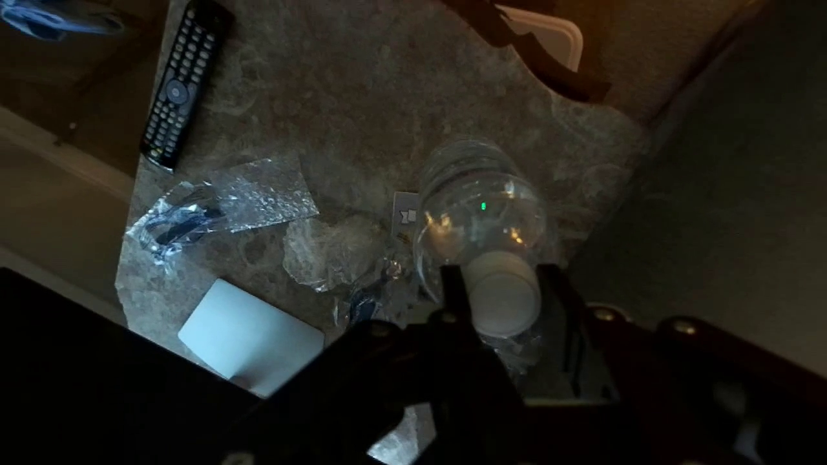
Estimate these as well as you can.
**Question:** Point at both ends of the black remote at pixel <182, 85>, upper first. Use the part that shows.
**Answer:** <213, 1> and <152, 166>

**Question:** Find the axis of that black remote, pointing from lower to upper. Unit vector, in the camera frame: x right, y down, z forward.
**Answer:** (0.53, -0.73, -0.43)

